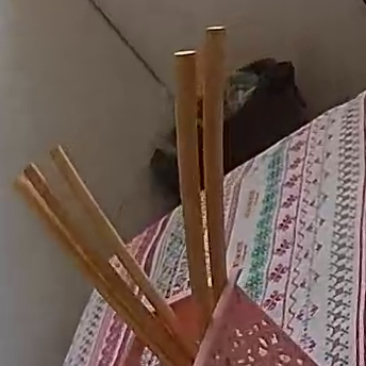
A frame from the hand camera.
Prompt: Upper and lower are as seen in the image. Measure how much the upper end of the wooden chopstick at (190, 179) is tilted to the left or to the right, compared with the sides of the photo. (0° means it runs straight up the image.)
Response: 4 deg to the left

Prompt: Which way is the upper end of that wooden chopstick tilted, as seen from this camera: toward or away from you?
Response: toward me

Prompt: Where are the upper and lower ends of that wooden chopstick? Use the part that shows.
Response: (184, 50) and (203, 308)

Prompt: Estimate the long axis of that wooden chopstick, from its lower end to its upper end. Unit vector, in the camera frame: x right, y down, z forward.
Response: x=-0.11, y=-0.96, z=-0.27

